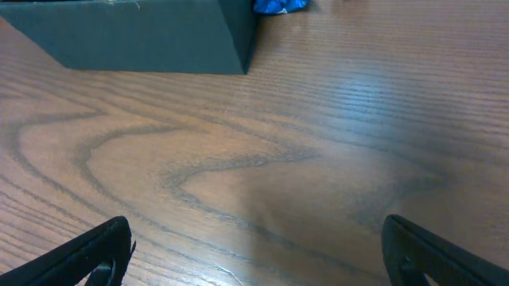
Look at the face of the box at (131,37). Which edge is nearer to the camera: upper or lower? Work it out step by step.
Normal (right, down, forward): [-0.20, 0.90, -0.38]
Result: upper
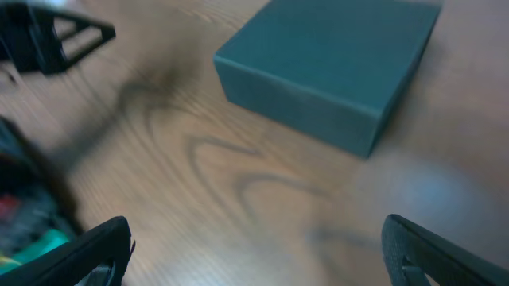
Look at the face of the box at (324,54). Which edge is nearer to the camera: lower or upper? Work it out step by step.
Normal (right, down, forward): [-0.19, -0.54, -0.82]
Result: lower
